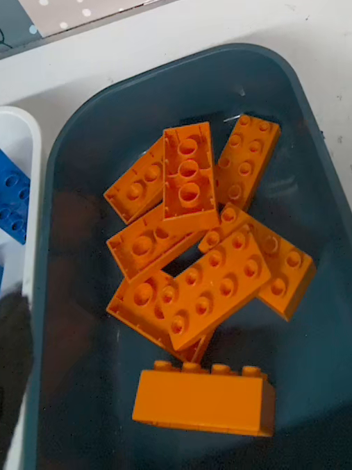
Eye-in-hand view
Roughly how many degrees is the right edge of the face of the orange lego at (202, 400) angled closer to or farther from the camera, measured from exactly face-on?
Closer to the camera by 19°
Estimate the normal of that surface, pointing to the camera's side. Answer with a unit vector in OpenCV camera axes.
x=-0.36, y=-0.35, z=-0.86
